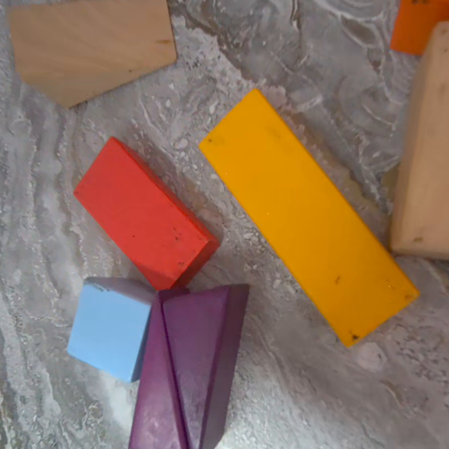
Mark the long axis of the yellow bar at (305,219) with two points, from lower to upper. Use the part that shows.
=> (379,326) and (230,111)
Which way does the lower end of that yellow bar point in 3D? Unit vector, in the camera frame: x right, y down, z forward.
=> [0.56, 0.78, -0.29]
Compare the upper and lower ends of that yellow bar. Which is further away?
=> upper
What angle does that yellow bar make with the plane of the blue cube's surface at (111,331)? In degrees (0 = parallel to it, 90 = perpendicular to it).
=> 0 degrees
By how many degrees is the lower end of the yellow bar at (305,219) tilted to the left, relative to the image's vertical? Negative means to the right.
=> -35
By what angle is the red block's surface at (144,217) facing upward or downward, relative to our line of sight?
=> 9 degrees up
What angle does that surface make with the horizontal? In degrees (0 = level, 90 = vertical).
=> 1 degree
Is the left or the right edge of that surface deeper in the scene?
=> left
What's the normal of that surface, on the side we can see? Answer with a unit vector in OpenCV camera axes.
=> [-0.31, -0.13, -0.94]
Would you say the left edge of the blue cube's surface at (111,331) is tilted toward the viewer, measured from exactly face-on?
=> no
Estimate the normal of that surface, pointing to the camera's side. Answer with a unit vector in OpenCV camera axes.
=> [-0.30, -0.13, -0.94]
